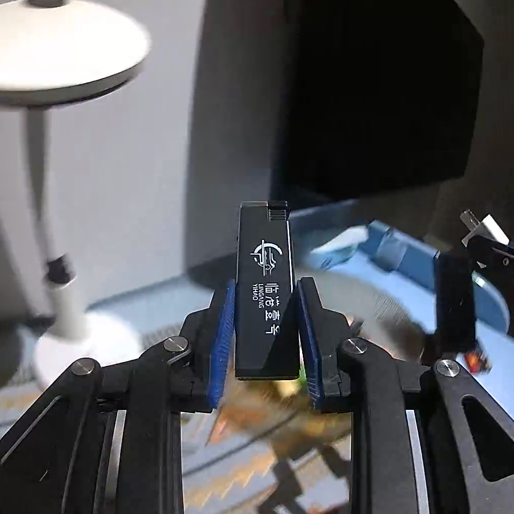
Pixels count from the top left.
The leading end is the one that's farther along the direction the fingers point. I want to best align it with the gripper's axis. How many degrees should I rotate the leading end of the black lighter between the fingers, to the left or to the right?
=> Turn it right by 1 degree
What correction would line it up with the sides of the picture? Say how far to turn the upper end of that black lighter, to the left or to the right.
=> Turn it right by 1 degree
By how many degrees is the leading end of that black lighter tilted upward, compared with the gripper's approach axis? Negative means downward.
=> 35
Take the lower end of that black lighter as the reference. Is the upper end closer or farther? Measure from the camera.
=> Farther
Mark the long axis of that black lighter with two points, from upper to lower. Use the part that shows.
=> <262, 201> and <267, 381>
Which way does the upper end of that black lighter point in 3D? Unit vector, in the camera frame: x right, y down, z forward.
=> [-0.01, -0.86, 0.50]
